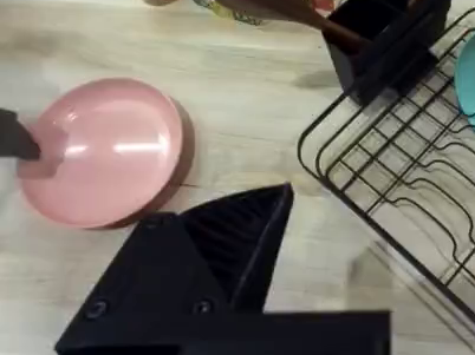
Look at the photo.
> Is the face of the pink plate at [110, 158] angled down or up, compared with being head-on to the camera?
up
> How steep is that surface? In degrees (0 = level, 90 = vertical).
2°
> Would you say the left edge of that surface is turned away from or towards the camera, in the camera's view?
away from the camera
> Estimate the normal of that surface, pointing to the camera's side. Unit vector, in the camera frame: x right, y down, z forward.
(-0.26, -0.29, -0.92)
